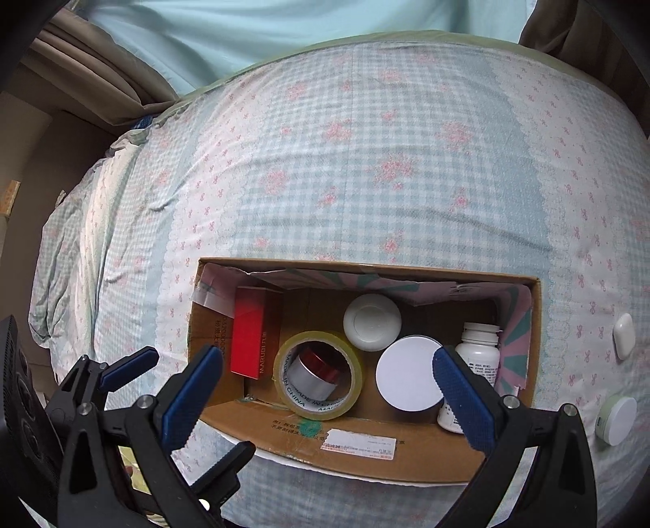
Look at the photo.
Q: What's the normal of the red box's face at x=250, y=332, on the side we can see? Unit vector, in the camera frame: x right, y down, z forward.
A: (-0.31, -0.24, -0.92)
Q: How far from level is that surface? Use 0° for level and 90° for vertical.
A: 2°
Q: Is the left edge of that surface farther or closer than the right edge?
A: farther
